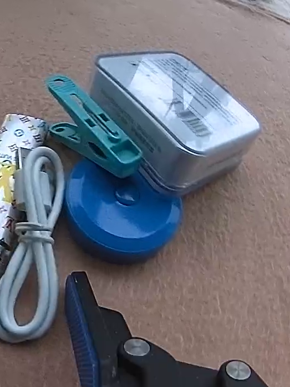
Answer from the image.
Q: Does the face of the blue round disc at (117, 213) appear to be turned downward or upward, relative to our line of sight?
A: Up
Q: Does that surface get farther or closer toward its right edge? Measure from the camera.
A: Farther
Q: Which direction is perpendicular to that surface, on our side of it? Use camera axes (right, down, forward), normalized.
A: x=0.27, y=-0.50, z=-0.83
